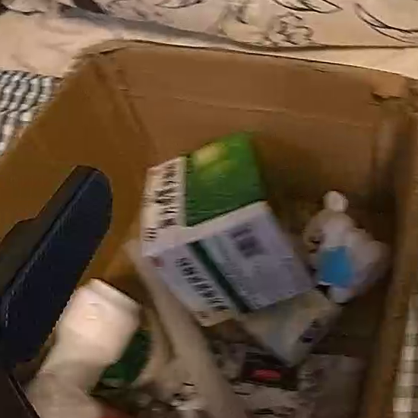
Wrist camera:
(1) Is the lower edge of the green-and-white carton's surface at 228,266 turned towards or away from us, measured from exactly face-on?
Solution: Away from us
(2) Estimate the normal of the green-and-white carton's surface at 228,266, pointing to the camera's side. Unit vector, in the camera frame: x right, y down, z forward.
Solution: [0.04, 0.58, -0.82]
